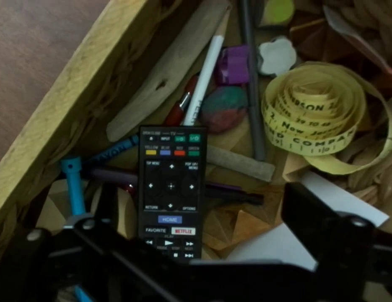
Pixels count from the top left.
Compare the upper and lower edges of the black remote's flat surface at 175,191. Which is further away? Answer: Lower
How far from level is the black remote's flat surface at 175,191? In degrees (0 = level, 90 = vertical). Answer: 3 deg
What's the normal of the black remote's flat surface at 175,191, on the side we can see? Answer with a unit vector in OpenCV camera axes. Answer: [0.12, 0.19, -0.97]
